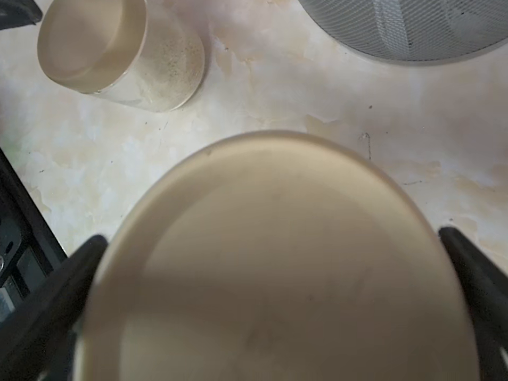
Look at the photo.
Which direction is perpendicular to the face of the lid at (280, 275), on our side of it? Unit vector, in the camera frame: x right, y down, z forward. x=-0.11, y=-0.01, z=-0.99
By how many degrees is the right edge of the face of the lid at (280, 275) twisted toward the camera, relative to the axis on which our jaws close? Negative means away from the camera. 3
